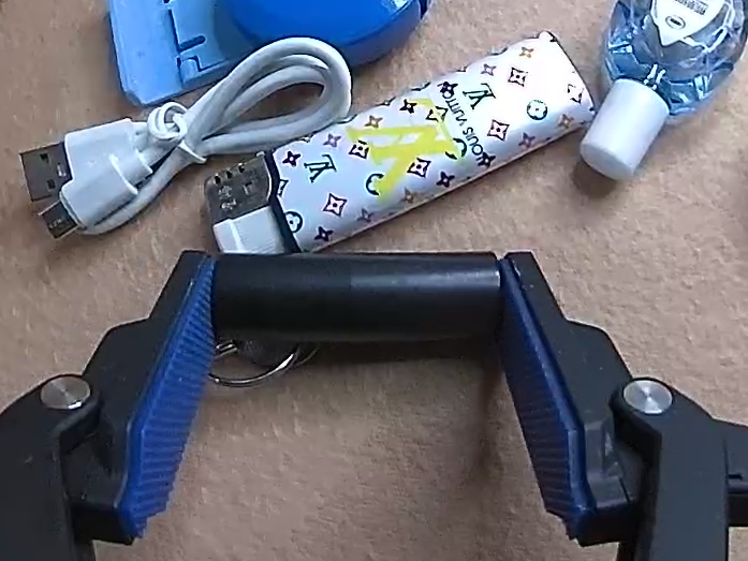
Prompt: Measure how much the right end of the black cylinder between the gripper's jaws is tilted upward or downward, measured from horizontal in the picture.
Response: down by 1°

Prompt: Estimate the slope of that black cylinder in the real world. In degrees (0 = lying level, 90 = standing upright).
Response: 7°

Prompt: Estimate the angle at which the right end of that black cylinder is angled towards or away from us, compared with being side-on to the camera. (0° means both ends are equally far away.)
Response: towards by 1°

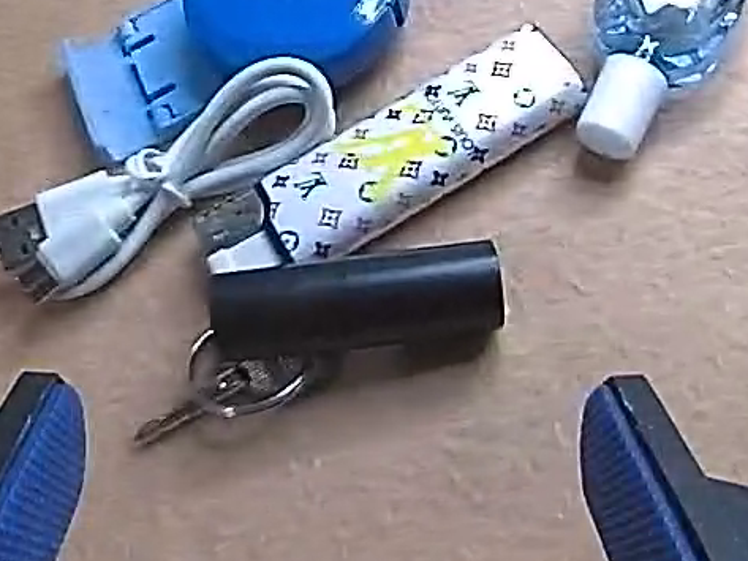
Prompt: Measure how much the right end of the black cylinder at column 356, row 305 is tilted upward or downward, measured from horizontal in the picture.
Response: up by 7°

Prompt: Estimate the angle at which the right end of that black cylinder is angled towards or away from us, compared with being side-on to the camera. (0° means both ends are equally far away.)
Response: towards by 2°

